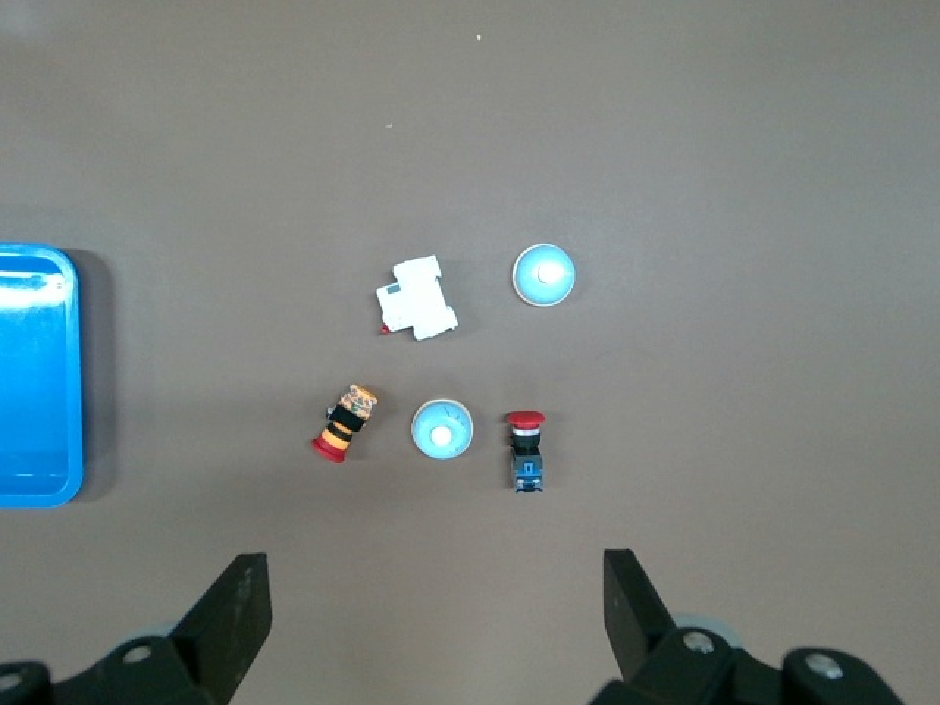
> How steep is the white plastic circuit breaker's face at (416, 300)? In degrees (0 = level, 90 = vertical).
0°
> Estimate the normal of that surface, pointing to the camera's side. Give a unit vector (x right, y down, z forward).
(0.01, 0.08, -1.00)
